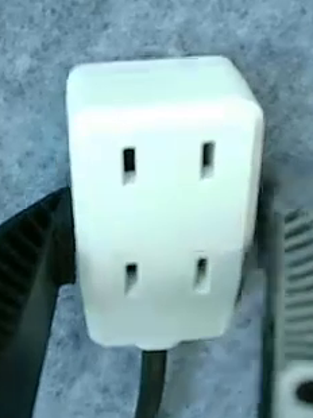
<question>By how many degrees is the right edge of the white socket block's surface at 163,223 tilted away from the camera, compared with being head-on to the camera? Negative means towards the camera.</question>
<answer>9</answer>
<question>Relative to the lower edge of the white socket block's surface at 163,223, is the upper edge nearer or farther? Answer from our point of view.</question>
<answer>nearer</answer>
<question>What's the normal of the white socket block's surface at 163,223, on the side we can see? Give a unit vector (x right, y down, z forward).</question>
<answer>[0.12, 0.60, -0.79]</answer>
